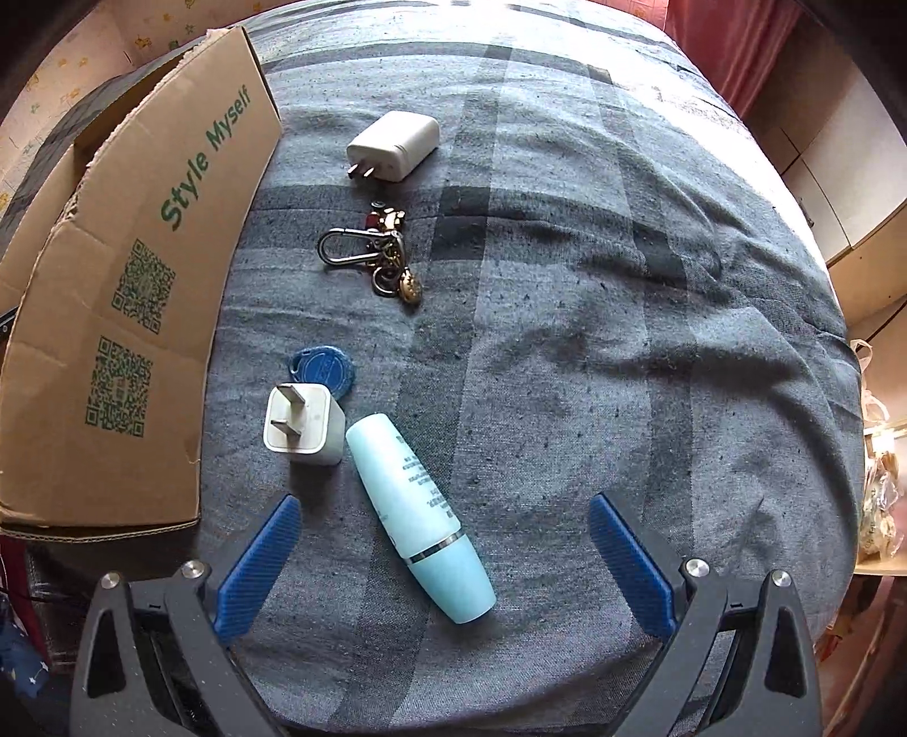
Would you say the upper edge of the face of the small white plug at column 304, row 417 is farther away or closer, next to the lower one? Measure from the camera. Farther away.
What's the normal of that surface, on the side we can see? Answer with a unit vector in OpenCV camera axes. x=0.08, y=-0.40, z=-0.91
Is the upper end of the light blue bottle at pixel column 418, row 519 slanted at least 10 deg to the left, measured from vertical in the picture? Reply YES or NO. YES
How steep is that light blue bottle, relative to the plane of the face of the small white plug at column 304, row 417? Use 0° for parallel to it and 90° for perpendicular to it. 0 deg.
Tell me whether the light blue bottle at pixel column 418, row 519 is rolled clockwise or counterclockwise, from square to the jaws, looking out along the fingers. CCW.
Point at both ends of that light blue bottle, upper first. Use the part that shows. column 366, row 416 and column 476, row 618
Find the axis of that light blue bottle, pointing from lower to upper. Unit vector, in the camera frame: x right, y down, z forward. x=-0.48, y=-0.81, z=0.32
